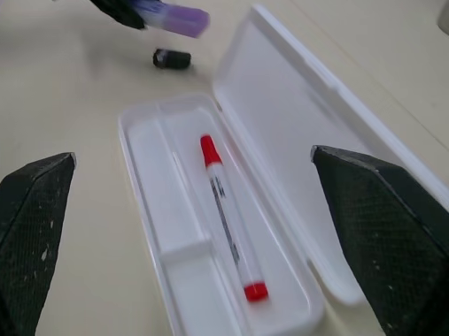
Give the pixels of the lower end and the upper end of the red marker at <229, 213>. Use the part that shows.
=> <258, 301> and <204, 135>
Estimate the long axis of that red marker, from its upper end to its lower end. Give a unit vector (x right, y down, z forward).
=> [0.28, 0.82, -0.50]
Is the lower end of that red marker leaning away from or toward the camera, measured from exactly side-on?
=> Toward.
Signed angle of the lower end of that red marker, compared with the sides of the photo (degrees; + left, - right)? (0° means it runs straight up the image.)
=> -18
